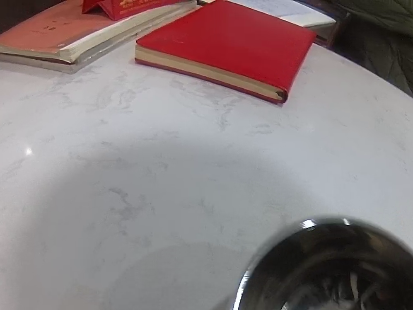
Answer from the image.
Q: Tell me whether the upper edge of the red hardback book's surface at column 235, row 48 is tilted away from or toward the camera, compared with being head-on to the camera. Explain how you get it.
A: Normal (right, down, forward): [0.17, -0.69, -0.70]
Result: Away from the camera.
